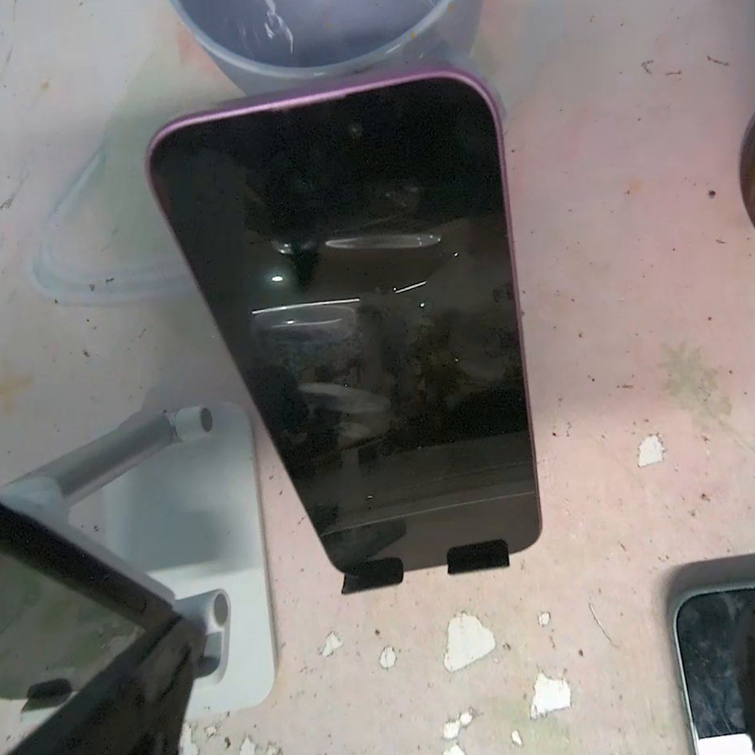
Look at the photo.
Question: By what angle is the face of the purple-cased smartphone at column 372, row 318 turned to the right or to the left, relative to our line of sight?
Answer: left by 5°

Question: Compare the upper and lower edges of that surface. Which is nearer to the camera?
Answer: upper

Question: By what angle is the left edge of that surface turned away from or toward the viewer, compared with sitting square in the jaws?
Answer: toward by 3°

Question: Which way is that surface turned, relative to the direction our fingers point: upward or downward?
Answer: down

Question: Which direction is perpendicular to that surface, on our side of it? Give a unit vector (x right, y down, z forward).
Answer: x=-0.06, y=0.65, z=-0.75

